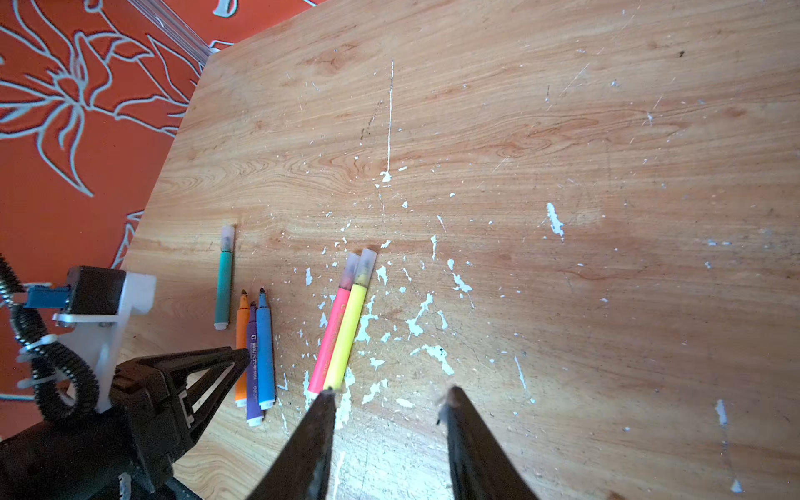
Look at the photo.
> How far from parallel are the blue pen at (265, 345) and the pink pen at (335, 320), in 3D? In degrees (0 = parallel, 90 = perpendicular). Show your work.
Ends: lower (268, 409); upper (262, 287)
Axis, upper to lower (right, down, forward): [0.28, 0.85, -0.45]
Other ends: upper (354, 253); lower (313, 395)
Other axis, lower to upper: [0.24, -0.94, 0.25]
Result: 33 degrees
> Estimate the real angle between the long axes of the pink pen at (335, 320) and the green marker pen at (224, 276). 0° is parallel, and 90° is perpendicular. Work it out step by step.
Ends: upper (354, 253); lower (313, 395)
Axis, lower to upper (right, down, forward): [0.24, -0.94, 0.25]
Other ends: upper (229, 225); lower (220, 329)
Other axis, lower to upper: [-0.20, -0.88, 0.42]
Result: 28 degrees
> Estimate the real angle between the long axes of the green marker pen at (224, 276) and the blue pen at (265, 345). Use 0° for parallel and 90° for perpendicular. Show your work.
Ends: upper (229, 225); lower (220, 329)
Axis, lower to upper (right, down, forward): [-0.20, -0.88, 0.42]
Other ends: upper (262, 287); lower (268, 409)
Other axis, lower to upper: [-0.28, -0.85, 0.45]
Result: 5 degrees
